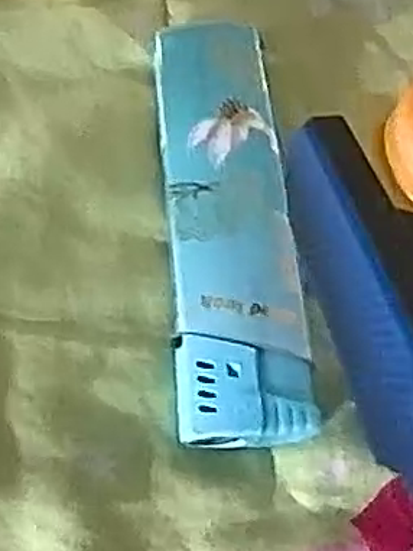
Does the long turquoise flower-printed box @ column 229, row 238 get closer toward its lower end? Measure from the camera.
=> Yes
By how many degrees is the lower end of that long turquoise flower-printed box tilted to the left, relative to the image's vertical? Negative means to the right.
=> -5
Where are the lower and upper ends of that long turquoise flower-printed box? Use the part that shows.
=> column 244, row 453 and column 208, row 20
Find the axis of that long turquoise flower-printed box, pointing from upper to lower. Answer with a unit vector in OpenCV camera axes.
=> x=0.07, y=0.94, z=-0.35
